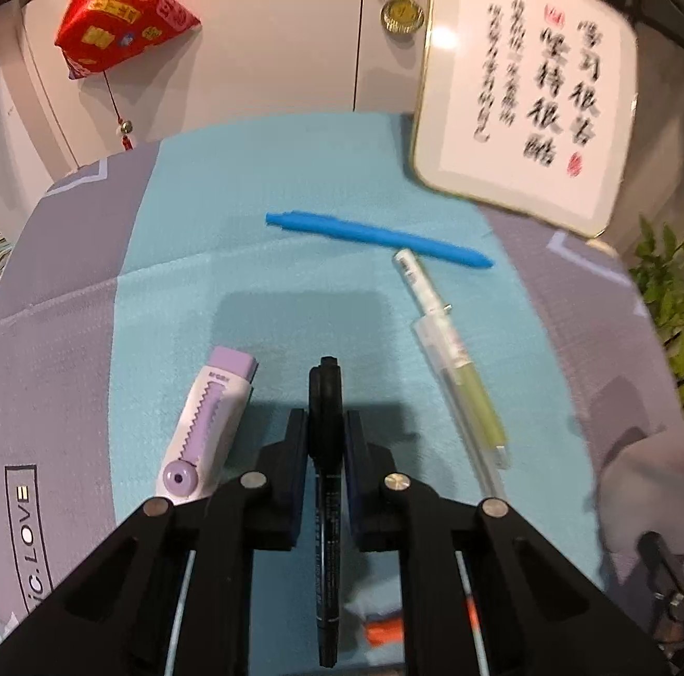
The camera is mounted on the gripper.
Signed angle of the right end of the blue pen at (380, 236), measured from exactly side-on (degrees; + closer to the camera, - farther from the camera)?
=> -4
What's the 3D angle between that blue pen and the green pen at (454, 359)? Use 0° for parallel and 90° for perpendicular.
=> 62°
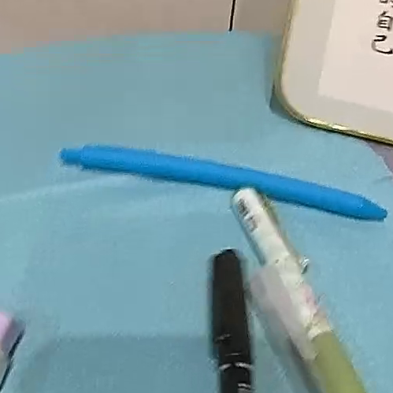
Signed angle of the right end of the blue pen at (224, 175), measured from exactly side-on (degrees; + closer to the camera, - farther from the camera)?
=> 6
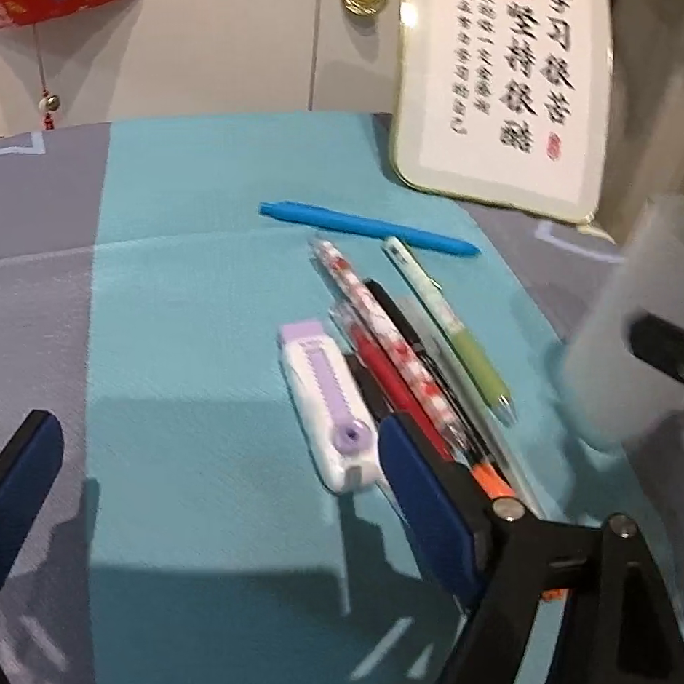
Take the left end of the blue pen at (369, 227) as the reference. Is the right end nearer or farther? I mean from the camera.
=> Farther
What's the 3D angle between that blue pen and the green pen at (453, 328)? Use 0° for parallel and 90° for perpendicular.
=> 62°
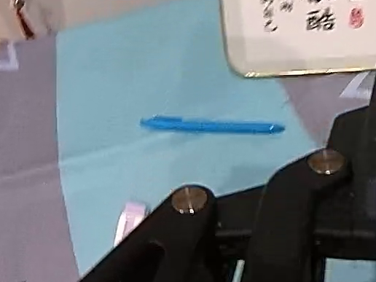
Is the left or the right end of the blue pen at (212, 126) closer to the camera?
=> The right end
